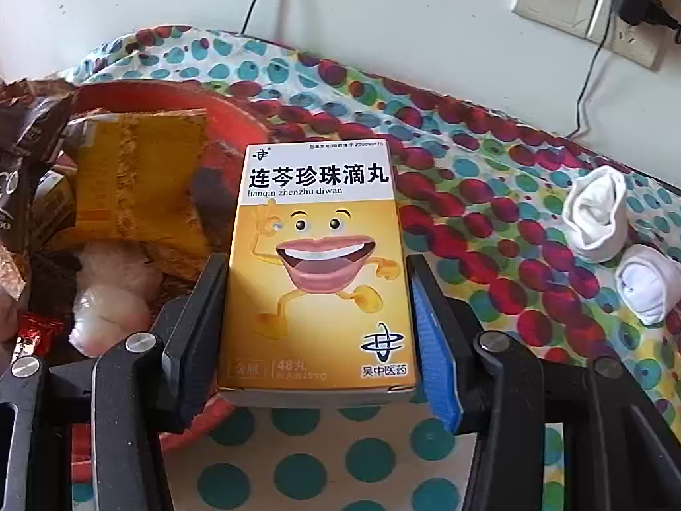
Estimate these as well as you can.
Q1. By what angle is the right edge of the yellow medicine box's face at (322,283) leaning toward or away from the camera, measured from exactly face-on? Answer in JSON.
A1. {"direction": "toward", "degrees": 4}

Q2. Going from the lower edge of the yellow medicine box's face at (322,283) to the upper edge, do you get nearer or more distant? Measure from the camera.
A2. more distant

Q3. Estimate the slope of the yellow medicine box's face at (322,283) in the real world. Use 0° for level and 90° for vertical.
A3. 11°

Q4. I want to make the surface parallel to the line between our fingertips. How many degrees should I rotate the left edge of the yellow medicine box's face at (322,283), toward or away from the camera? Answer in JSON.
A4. {"turn": "toward", "degrees": 5}

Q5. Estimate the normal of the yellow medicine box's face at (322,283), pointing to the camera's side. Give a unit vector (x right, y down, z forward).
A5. x=-0.03, y=-0.51, z=-0.86

